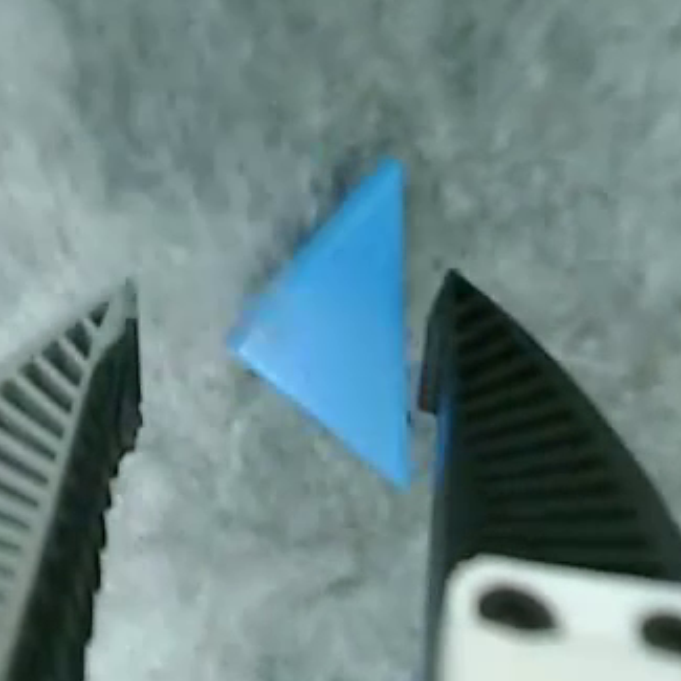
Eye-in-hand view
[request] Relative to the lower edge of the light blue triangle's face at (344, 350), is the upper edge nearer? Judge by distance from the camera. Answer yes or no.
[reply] yes
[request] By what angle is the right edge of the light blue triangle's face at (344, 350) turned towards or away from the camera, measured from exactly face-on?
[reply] 7° away
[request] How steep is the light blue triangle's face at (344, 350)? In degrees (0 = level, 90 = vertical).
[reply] 3°
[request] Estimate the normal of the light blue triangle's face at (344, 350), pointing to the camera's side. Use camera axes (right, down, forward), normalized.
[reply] [0.10, 0.38, -0.92]
